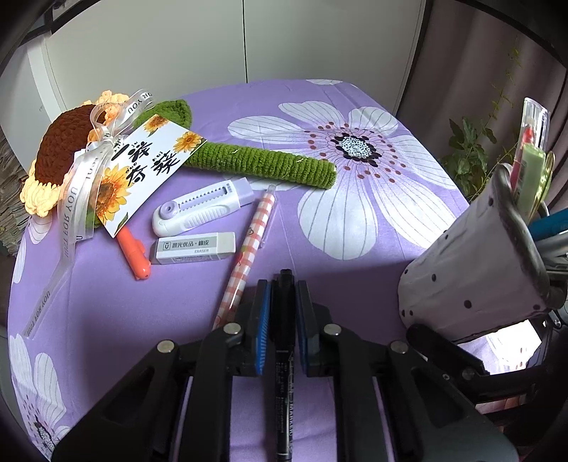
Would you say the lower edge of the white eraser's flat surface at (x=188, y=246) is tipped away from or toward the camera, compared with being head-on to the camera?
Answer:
Toward.
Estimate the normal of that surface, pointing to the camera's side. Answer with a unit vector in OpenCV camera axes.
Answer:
[0.05, -0.51, -0.86]
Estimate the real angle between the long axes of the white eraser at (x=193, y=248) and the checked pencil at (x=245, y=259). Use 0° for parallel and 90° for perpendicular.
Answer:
67°.
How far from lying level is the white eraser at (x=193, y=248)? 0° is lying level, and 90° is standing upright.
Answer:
1°.
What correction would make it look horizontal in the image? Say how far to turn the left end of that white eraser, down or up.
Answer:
Turn it up by 6°.
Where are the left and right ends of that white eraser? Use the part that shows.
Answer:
(x=151, y=253) and (x=236, y=244)
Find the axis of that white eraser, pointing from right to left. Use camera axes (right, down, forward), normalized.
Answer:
[-0.99, 0.11, -0.12]
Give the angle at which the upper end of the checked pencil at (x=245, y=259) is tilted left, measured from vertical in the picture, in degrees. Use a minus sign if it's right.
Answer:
-20
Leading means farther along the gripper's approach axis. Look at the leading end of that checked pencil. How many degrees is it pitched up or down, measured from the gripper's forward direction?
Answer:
Up by 42°.
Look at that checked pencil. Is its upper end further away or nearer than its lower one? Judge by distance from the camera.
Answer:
Further away.
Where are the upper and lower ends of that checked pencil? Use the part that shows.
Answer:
(x=273, y=186) and (x=220, y=331)
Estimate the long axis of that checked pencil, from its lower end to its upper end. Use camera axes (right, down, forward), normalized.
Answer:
[0.25, -0.82, 0.52]
